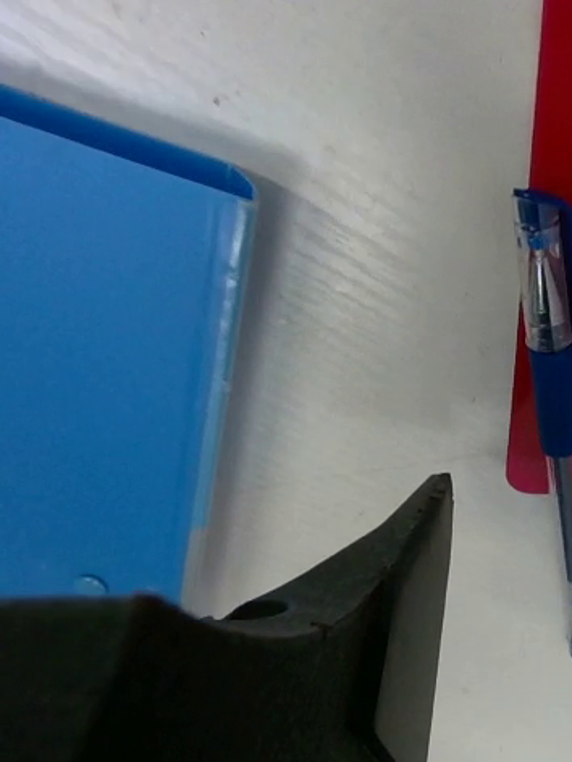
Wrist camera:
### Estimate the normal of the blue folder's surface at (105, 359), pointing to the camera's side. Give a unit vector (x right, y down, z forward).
[-0.32, 0.46, -0.83]

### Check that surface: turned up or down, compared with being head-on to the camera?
Down

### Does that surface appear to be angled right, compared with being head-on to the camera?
No

